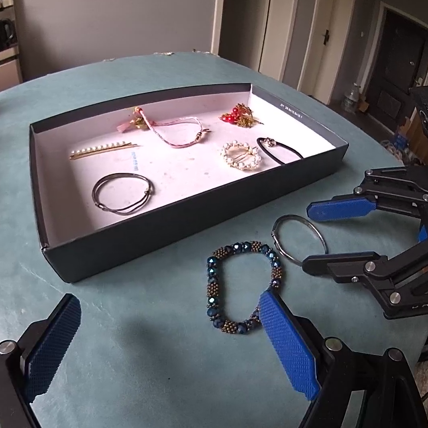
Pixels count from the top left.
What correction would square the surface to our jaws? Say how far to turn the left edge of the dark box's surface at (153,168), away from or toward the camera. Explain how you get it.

Normal (right, down, forward): [0.17, -0.66, -0.73]
Line between the fingertips: [0.98, 0.01, 0.19]
Result: Turn it away from the camera by 1 deg

